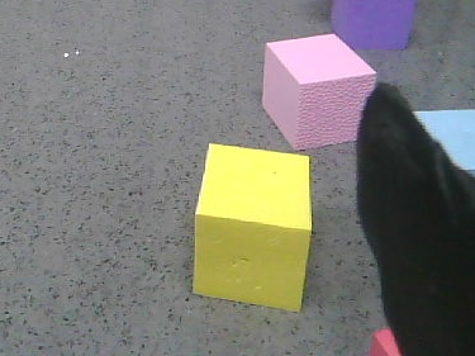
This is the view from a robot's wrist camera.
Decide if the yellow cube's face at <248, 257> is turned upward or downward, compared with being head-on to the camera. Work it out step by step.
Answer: Normal (right, down, forward): [-0.11, 0.65, -0.75]
Result: Down
